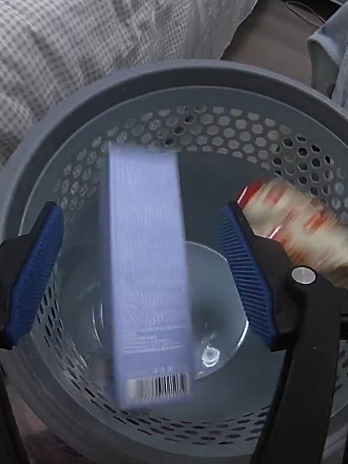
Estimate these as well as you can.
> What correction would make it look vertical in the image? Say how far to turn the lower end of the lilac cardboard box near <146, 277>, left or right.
turn it left by 2°
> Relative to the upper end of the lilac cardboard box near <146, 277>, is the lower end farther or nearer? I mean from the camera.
nearer
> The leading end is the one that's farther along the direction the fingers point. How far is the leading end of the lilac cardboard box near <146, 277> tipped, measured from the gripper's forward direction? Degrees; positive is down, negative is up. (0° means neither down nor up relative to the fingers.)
-42
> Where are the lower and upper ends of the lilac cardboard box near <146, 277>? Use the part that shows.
<150, 409> and <142, 143>
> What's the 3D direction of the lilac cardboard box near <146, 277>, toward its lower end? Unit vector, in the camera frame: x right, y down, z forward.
(0.06, 0.96, -0.27)
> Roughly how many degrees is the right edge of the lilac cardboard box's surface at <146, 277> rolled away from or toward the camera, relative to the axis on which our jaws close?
away from the camera by 10°
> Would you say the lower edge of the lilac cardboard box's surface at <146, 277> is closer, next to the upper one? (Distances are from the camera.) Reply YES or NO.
YES
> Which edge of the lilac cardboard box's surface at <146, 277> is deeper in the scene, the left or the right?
the right edge
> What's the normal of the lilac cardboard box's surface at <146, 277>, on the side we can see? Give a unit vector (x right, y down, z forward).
(0.28, -0.28, -0.92)
